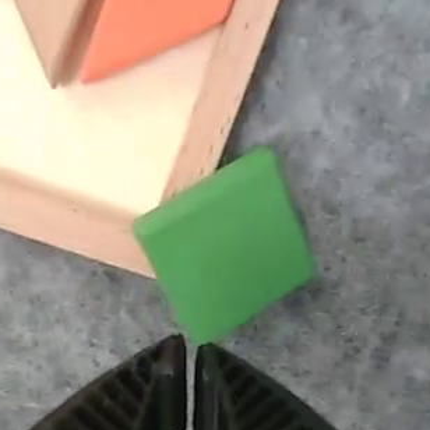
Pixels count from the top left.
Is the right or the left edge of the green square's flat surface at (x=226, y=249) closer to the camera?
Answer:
left
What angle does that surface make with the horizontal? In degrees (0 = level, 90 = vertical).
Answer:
10 degrees
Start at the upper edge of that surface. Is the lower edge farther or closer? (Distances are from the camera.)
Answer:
farther
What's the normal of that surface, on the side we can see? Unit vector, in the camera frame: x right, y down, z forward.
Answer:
(0.24, 0.18, -0.95)
